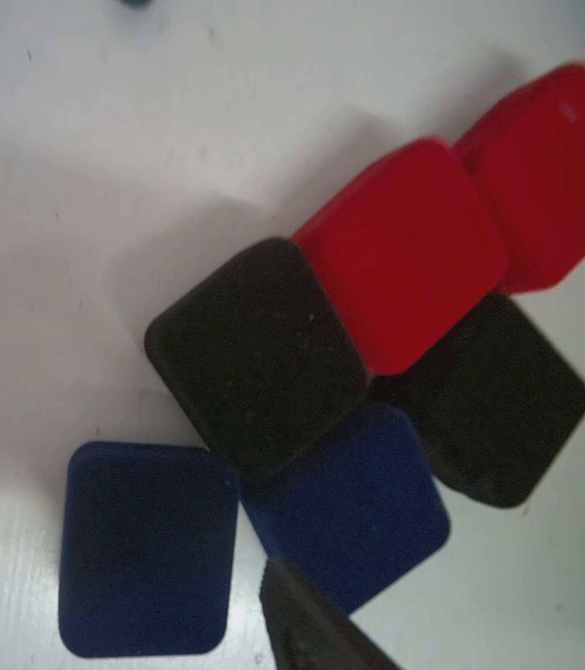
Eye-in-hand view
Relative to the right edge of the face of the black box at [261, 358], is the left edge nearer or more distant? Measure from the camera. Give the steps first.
Normal (right, down, forward): [0.59, 0.01, -0.81]
Result: nearer

